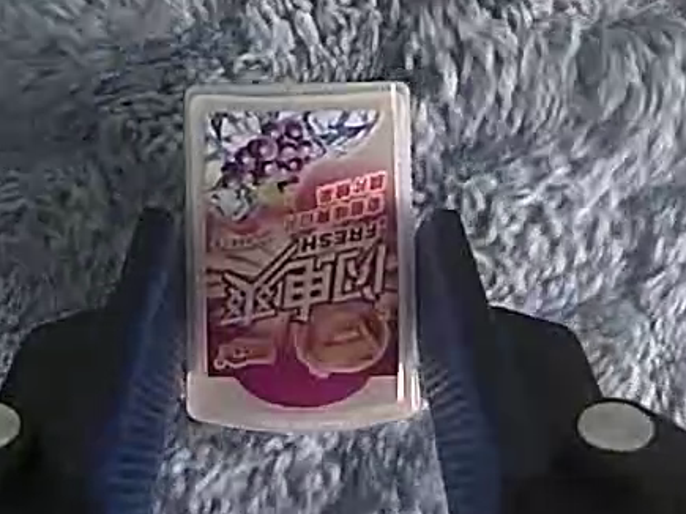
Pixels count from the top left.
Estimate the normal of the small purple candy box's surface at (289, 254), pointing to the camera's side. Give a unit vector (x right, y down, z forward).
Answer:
[0.03, 0.02, -1.00]
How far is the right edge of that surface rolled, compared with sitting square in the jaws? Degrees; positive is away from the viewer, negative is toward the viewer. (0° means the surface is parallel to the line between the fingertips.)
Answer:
-1
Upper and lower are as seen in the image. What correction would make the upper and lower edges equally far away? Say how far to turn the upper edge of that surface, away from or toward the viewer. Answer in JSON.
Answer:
{"turn": "away", "degrees": 1}
